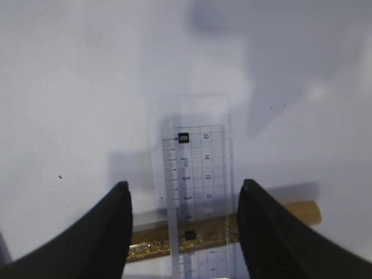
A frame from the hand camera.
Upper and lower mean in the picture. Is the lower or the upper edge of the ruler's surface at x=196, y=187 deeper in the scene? lower
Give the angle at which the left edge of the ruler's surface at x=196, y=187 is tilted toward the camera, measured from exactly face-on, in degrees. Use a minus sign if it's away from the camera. 5
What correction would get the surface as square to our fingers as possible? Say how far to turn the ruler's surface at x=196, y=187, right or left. turn it 2° left
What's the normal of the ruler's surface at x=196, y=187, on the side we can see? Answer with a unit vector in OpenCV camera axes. x=0.05, y=0.22, z=-0.97
